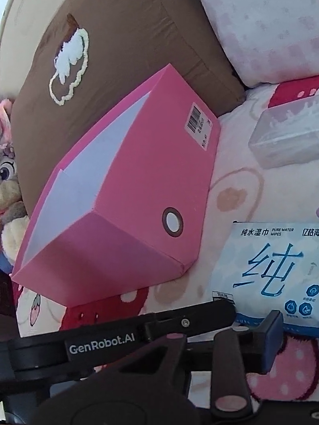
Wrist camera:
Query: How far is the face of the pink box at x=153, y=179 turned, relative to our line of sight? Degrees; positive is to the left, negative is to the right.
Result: -44
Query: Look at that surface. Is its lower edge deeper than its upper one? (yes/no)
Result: no
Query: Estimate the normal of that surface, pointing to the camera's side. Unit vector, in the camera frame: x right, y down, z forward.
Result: (0.66, -0.28, -0.69)
